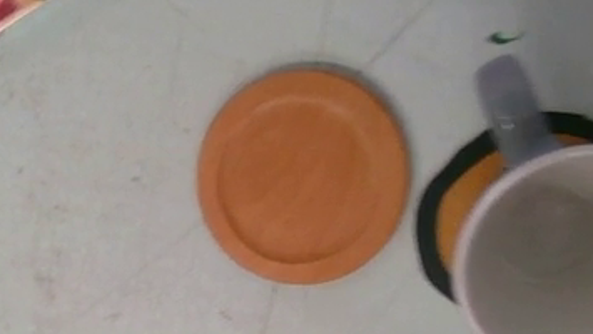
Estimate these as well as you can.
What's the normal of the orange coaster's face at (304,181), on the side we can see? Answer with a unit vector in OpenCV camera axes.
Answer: x=-0.17, y=0.07, z=-0.98
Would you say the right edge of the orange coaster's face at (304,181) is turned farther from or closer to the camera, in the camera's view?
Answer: Closer to the camera.
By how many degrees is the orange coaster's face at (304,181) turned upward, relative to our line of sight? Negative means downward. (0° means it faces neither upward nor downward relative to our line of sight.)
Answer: -5
